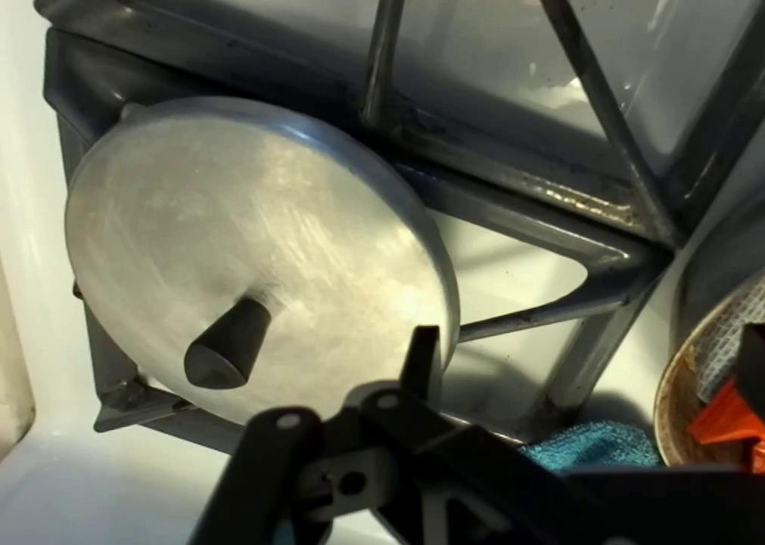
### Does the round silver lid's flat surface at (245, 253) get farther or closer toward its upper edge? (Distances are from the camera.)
Closer

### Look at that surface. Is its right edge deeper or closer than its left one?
Closer

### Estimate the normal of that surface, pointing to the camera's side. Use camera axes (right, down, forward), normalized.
[-0.27, 0.50, -0.82]

